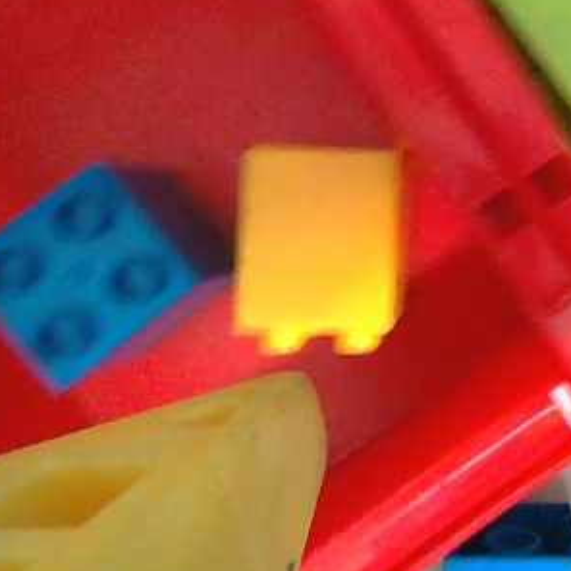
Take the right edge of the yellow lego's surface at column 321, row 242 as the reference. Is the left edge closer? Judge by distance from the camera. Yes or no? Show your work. Normal (right, down, forward): (-0.21, 0.08, -0.97)
Result: no
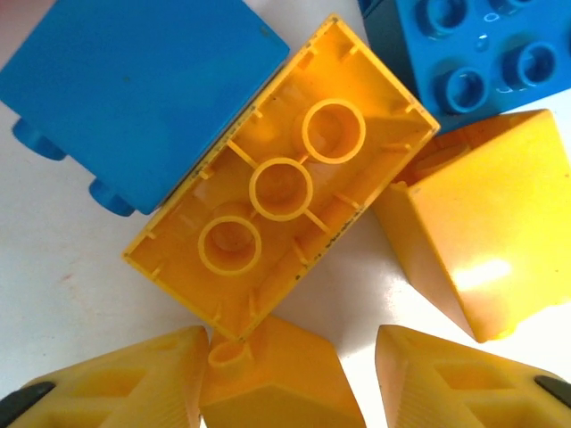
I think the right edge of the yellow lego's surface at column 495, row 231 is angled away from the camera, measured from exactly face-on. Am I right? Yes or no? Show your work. Normal (right, down, forward): (0.11, 0.16, -0.98)
Result: yes
